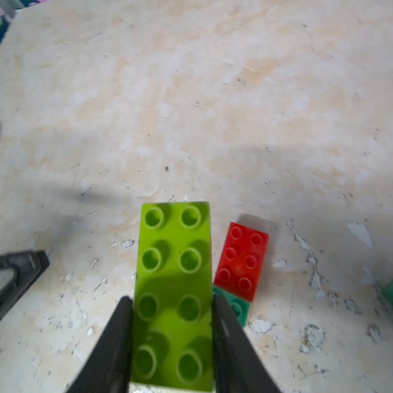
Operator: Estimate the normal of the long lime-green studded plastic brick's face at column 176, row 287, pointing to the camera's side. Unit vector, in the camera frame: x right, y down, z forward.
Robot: x=-0.04, y=-0.32, z=-0.95
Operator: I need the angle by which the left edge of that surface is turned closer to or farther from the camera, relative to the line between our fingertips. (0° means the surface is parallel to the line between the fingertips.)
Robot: 9° farther
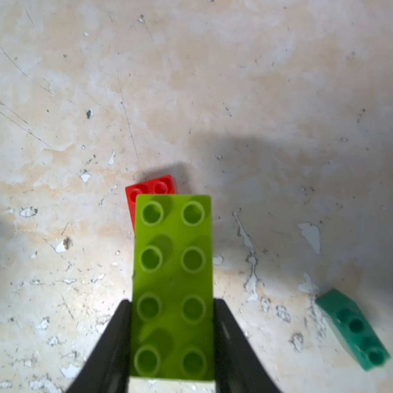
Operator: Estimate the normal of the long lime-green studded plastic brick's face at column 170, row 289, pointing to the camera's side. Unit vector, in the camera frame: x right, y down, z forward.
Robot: x=0.05, y=-0.18, z=-0.98
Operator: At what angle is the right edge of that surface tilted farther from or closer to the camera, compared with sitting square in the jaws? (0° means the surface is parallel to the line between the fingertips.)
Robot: 4° closer
